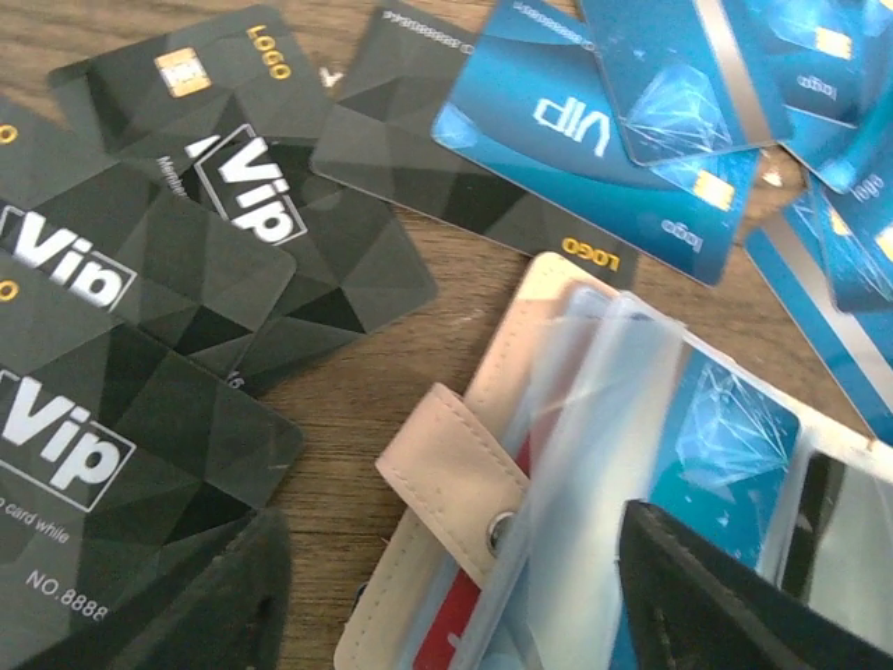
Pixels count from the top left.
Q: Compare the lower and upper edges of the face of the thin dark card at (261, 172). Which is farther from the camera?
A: Upper
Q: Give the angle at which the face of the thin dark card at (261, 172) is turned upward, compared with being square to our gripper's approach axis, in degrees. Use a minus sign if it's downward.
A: 35
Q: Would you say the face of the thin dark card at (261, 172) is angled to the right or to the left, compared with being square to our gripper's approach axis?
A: Right
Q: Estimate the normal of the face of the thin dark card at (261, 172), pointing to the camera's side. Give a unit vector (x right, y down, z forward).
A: x=0.18, y=-0.18, z=-0.97
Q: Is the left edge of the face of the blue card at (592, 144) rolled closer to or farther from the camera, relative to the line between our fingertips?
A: Closer
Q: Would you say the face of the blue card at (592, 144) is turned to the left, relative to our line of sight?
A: Nope
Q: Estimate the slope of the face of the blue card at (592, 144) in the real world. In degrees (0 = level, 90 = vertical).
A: 0 degrees
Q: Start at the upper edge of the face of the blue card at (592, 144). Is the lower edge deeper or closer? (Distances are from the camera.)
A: Closer
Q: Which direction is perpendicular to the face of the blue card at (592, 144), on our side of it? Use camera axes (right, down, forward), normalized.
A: x=0.18, y=-0.18, z=-0.97
